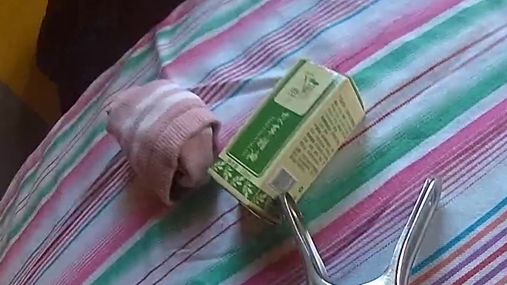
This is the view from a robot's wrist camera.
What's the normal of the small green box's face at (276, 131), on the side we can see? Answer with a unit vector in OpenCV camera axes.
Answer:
x=-0.45, y=-0.47, z=-0.76
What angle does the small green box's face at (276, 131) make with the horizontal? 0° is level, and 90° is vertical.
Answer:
2°
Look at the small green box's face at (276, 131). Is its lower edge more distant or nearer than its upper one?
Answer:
nearer
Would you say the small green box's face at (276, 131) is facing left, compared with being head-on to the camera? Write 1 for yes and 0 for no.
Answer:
1
